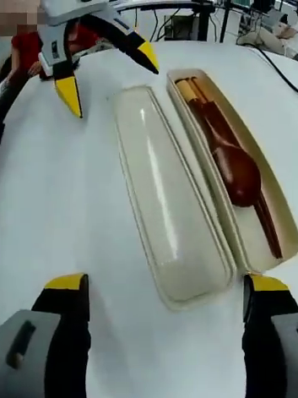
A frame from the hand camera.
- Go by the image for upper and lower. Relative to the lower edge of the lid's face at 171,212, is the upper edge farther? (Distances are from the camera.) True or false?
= true
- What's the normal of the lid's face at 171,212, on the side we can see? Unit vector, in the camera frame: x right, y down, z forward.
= x=-0.09, y=-0.38, z=-0.92
